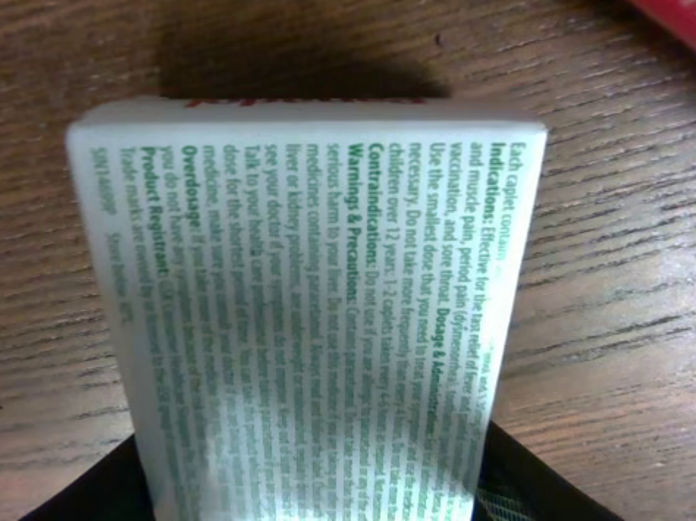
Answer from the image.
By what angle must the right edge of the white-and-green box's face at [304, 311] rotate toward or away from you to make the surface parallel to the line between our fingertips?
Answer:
turn it 3 degrees toward me
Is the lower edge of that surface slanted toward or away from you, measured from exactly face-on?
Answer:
away
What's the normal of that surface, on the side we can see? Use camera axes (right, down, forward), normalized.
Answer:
x=0.09, y=0.42, z=-0.90
